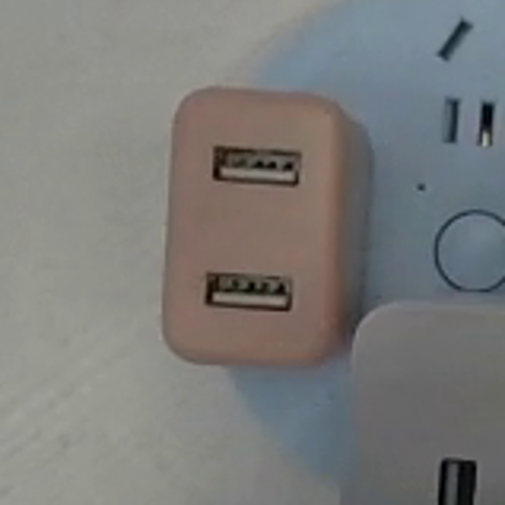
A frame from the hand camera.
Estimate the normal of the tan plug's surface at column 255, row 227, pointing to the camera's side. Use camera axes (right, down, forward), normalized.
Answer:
[-0.16, -0.02, -0.99]
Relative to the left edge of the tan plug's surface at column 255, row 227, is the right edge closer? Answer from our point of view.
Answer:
yes
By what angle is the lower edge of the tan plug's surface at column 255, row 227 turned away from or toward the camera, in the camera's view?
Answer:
toward by 2°
